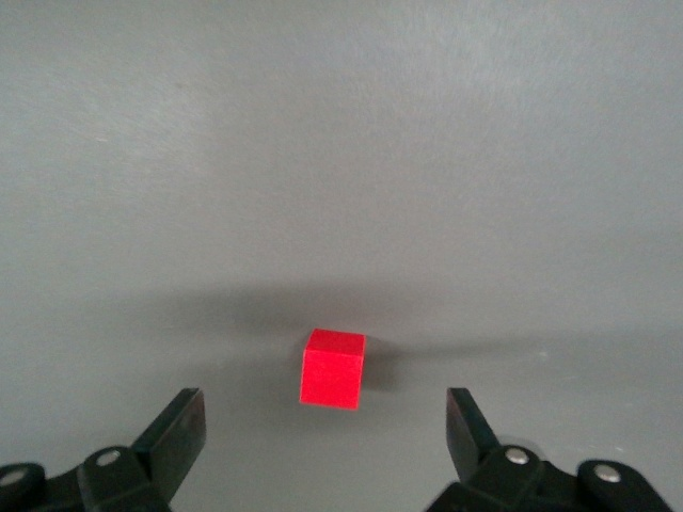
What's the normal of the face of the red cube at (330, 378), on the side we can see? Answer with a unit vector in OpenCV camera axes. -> [-0.09, 0.12, -0.99]
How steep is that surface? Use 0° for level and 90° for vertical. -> 3 degrees
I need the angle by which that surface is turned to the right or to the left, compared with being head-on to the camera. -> 7 degrees to the left
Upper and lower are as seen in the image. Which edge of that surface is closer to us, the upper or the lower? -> the upper edge
